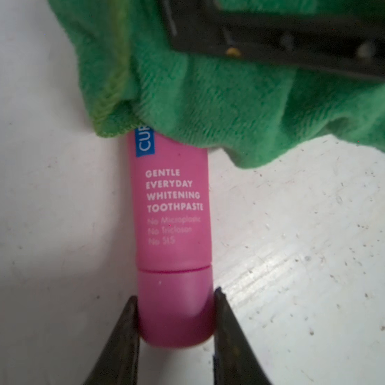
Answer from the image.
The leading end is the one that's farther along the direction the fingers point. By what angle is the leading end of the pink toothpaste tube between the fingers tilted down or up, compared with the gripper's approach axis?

59° up.

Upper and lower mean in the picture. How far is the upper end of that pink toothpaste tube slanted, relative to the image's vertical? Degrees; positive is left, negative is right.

3

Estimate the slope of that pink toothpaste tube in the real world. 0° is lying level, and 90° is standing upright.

3°.

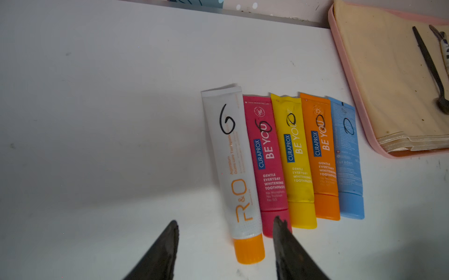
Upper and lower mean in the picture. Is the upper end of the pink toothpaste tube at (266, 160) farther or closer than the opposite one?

Farther.

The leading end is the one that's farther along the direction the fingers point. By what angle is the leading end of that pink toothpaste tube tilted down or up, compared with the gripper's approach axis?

41° up.

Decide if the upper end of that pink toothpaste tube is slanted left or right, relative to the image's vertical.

Left.

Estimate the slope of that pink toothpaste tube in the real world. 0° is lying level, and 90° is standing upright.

7°.

